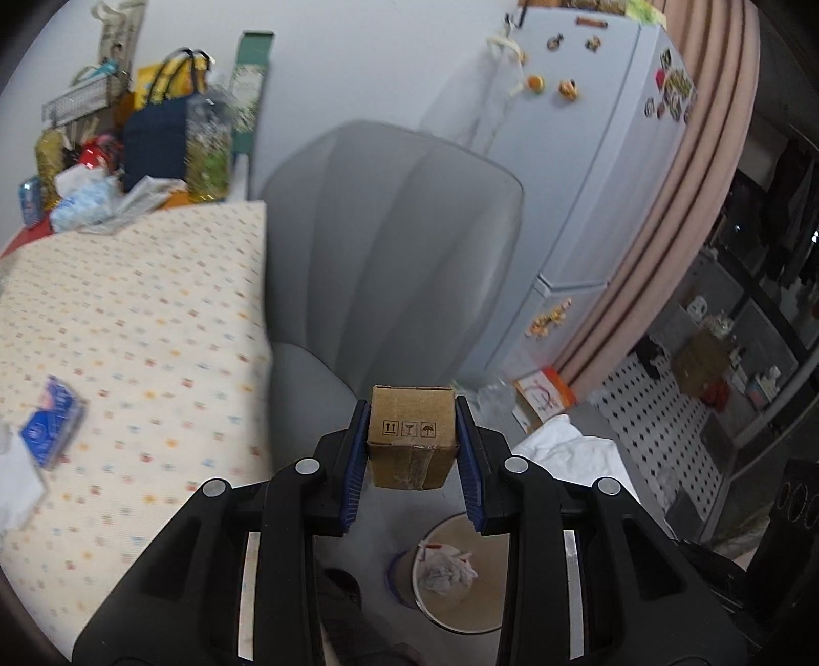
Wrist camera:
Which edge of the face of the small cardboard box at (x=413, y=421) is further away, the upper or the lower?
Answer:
upper
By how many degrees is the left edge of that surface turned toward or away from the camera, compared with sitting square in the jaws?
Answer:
1 degree away
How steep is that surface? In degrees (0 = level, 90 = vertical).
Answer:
16 degrees
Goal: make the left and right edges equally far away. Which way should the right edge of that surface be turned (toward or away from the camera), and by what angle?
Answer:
turn it 1 degree toward the camera
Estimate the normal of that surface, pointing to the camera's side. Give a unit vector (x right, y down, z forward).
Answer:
[0.00, -0.62, -0.78]
